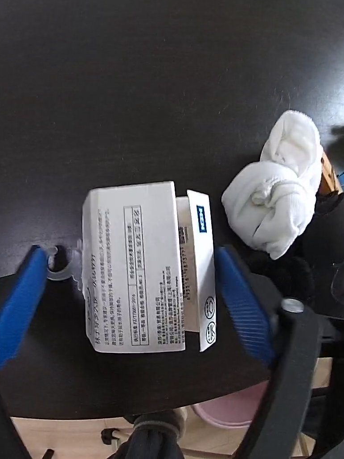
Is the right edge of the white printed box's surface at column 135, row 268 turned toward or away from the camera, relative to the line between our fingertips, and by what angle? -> toward by 7°
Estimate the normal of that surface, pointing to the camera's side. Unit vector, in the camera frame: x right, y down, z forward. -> (0.04, -0.09, -1.00)
